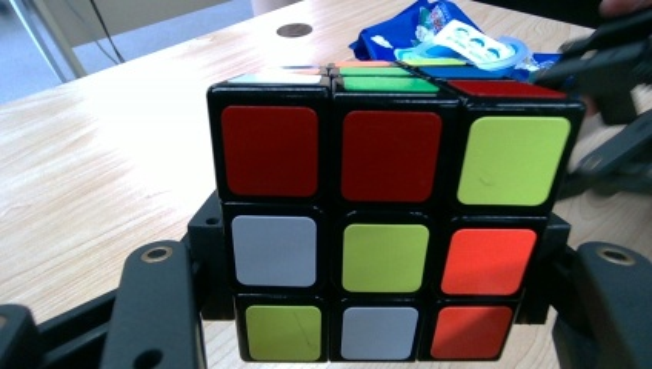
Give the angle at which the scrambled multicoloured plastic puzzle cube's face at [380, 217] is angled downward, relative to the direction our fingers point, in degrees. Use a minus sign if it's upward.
5
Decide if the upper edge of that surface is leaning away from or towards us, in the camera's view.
Towards us
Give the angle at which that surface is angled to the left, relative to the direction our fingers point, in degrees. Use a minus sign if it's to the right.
2
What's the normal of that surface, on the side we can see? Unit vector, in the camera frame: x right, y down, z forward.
x=-0.03, y=0.38, z=-0.92
